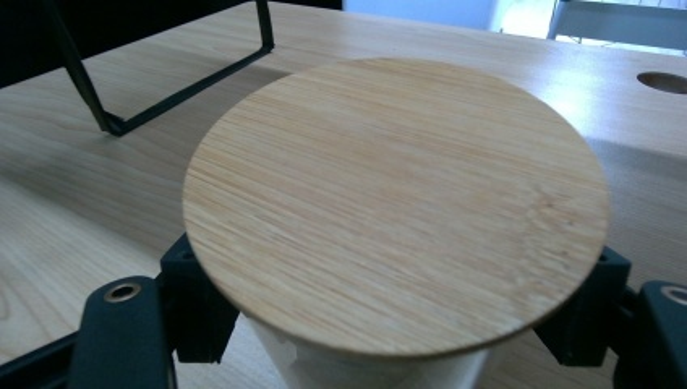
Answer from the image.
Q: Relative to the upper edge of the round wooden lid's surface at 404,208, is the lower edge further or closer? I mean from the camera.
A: closer
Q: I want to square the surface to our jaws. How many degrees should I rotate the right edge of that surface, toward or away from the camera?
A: turn it 3 deg away from the camera
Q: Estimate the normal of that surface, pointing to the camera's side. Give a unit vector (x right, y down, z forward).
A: x=-0.04, y=-0.67, z=-0.74
